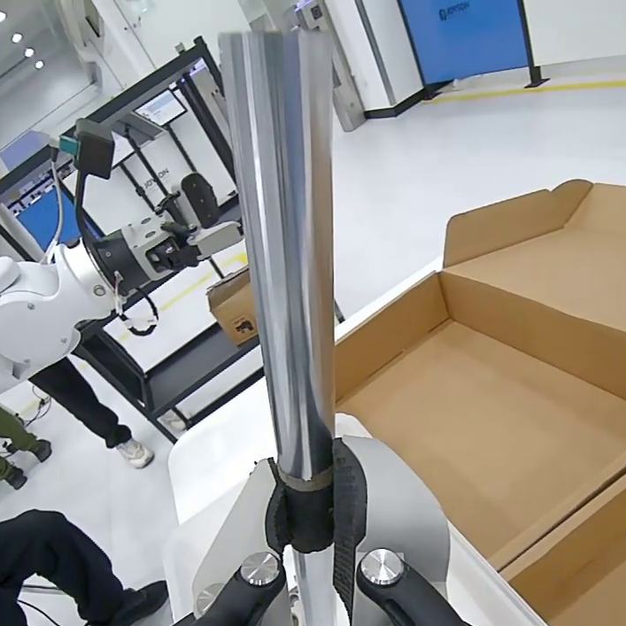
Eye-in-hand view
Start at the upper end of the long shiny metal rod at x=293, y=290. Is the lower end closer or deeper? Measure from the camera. deeper
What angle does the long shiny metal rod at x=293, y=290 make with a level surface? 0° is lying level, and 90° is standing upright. 62°
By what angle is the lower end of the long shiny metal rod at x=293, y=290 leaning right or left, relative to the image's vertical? right by 4°
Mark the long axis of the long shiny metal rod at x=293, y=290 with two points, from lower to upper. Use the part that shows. x=308, y=488 and x=275, y=29
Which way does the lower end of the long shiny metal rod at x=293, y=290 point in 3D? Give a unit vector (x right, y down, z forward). x=0.03, y=0.93, z=0.36
